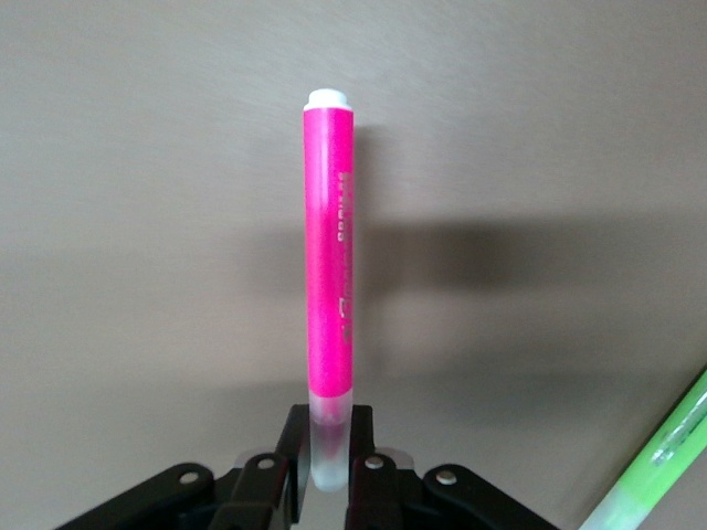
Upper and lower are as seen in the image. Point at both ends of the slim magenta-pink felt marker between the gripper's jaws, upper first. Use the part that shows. [324, 88] and [333, 489]
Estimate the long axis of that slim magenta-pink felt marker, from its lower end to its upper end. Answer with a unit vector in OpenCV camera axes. (-0.01, -0.97, -0.23)
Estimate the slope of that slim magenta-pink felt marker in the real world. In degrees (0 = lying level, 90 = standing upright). 2 degrees
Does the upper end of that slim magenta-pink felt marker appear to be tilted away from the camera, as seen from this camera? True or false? False
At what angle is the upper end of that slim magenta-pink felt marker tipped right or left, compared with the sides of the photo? 1 degree left
